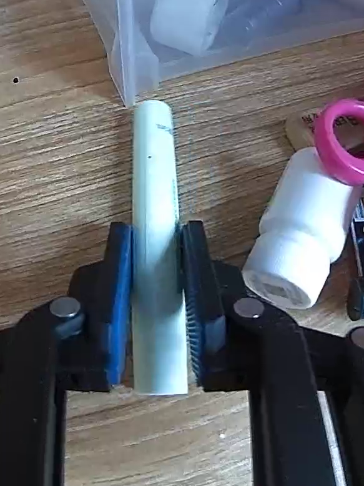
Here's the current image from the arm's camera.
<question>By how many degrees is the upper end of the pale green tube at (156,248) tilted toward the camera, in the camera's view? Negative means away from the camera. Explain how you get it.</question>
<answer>Ends: upper (150,100); lower (162,395)
Axis, lower to upper (right, down, forward): x=-0.07, y=-0.94, z=0.34
Result: -22</answer>
